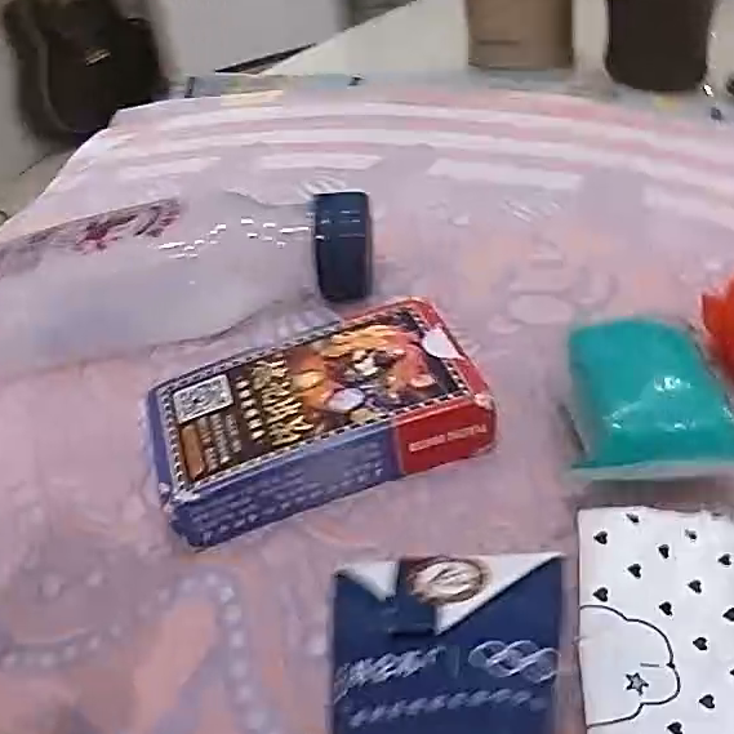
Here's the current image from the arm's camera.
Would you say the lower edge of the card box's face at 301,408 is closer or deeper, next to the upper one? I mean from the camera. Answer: Closer
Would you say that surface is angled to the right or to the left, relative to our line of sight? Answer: Left
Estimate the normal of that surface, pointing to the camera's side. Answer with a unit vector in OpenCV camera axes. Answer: [-0.17, -0.79, -0.59]
